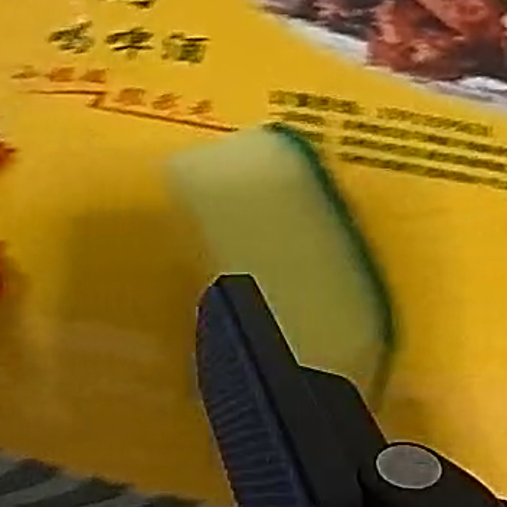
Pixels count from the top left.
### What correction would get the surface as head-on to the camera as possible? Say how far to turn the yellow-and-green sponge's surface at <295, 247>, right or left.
Turn it 2 degrees right.

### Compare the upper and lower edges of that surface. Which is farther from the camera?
The upper edge.

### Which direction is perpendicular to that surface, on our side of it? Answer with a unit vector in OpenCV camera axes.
[-0.07, -0.45, -0.89]

